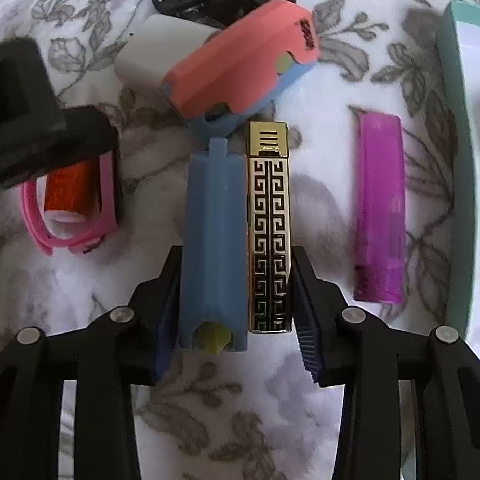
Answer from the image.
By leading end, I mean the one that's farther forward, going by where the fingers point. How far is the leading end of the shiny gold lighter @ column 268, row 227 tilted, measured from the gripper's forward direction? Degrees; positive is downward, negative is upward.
-52
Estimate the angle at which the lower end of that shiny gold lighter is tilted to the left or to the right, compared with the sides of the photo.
right by 2 deg
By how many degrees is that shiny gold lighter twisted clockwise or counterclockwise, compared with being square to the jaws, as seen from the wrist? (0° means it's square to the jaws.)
CCW by 1 deg
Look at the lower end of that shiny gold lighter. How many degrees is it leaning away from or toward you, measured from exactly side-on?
toward by 14 deg
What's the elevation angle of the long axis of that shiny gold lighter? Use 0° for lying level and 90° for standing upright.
4 deg
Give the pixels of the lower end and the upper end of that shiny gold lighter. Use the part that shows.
column 272, row 333 and column 263, row 121
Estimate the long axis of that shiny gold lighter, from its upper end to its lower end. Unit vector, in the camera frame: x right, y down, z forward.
x=0.02, y=0.98, z=-0.18
